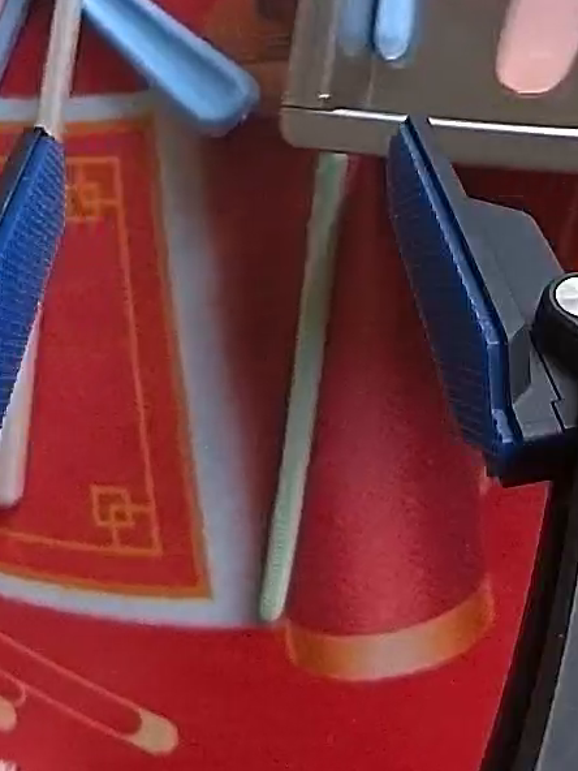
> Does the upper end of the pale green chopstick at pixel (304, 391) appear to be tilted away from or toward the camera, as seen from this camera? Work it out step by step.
Ends: upper (331, 152); lower (268, 624)
Axis, lower to upper (right, down, forward): x=0.11, y=-0.98, z=-0.15
Result: toward the camera
